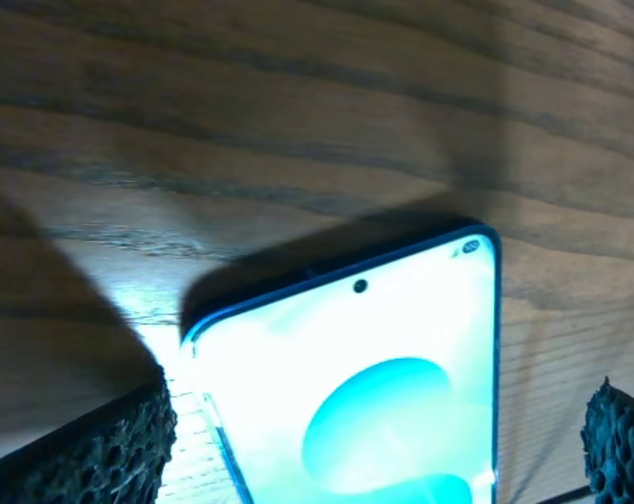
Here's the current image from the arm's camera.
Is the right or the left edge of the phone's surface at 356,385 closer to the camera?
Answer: left
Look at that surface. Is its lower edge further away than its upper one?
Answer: yes
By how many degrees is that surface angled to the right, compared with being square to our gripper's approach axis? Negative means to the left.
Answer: 27
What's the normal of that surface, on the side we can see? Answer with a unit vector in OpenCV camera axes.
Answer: (0.33, 0.38, -0.87)
